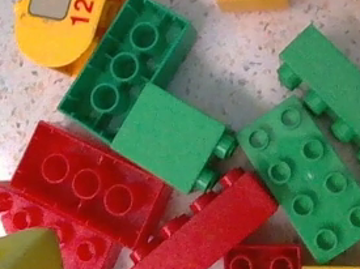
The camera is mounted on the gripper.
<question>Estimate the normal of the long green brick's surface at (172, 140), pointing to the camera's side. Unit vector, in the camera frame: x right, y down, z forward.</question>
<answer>x=-0.22, y=-0.05, z=-0.97</answer>
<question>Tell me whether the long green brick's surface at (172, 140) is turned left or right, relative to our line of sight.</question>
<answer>Left</answer>
